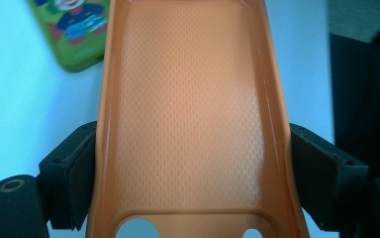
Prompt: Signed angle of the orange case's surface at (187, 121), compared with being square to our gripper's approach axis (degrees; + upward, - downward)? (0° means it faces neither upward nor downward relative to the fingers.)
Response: 36

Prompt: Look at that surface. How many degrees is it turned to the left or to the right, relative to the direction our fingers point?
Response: right by 2 deg

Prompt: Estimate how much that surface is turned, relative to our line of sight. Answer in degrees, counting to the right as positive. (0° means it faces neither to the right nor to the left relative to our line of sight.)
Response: 6

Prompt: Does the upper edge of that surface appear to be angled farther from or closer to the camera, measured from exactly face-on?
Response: farther

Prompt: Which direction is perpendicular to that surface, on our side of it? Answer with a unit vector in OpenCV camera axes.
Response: x=0.12, y=-0.33, z=-0.94

